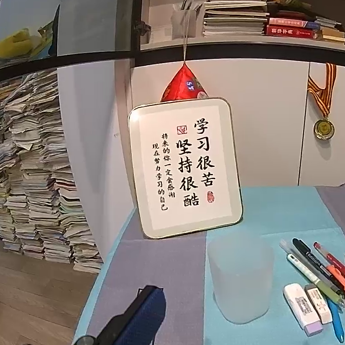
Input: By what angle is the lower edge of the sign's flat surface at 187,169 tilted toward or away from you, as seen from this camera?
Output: 4 deg toward
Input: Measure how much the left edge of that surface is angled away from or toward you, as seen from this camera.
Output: 3 deg toward
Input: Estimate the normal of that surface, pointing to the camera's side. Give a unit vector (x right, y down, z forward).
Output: [0.00, -0.05, -1.00]
